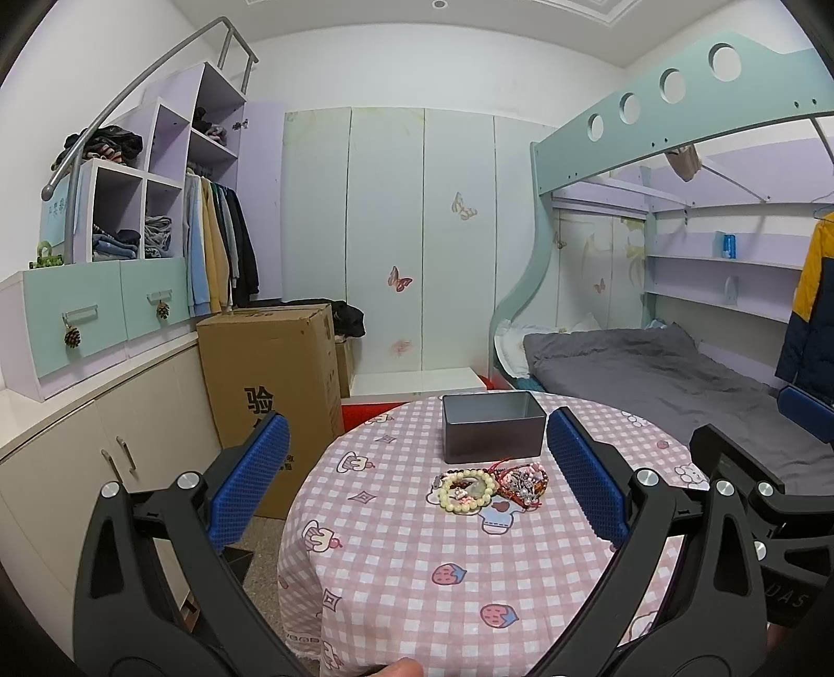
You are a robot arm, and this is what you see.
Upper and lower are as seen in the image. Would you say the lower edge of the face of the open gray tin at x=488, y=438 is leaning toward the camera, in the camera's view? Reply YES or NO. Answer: NO
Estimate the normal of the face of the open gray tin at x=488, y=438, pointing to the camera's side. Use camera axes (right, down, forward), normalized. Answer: (-0.01, 0.22, -0.98)
